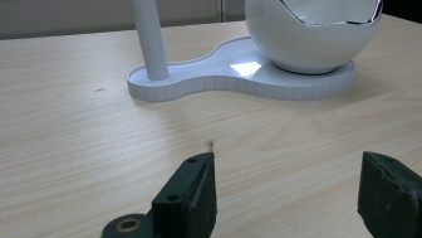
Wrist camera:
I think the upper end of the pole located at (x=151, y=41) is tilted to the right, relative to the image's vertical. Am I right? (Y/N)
N
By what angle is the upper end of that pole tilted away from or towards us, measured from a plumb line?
1° away.
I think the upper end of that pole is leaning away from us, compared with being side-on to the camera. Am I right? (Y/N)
N
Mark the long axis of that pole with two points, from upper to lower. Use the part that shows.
(x=142, y=0) and (x=159, y=79)
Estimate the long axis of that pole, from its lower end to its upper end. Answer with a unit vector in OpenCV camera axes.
(-0.08, -0.86, -0.50)
